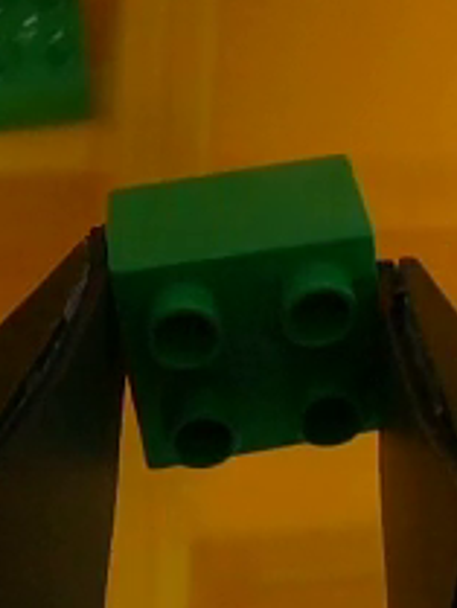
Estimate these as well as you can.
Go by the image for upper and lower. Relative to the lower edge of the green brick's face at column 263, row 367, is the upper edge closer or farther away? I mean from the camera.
closer
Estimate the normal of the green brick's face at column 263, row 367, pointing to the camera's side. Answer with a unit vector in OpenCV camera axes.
[0.06, 0.57, -0.82]
